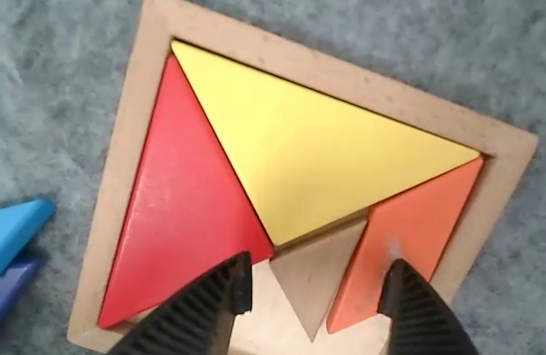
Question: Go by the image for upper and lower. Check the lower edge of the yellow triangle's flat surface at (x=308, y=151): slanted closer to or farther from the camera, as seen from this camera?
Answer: Farther.

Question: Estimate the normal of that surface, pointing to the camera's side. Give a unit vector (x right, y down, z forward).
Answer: [-0.06, 0.22, -0.97]

